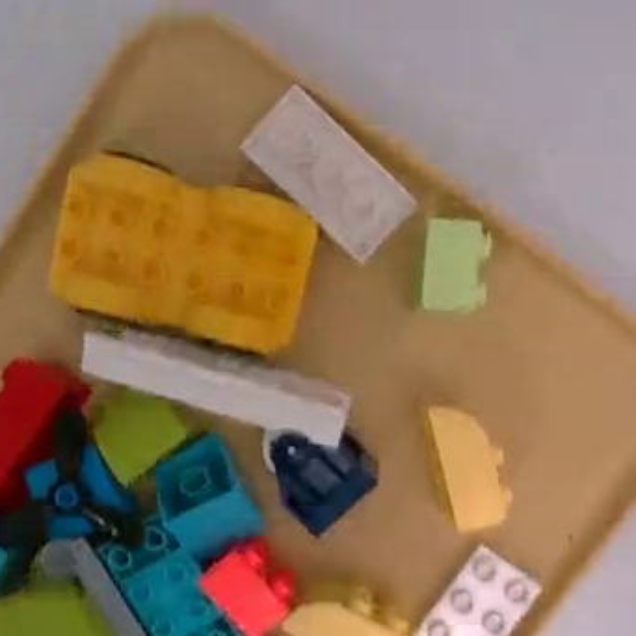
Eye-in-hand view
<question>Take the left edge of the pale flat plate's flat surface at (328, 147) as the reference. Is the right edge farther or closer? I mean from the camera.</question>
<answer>Closer.</answer>
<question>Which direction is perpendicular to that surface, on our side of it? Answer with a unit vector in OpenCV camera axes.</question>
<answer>(-0.18, -0.04, -0.98)</answer>
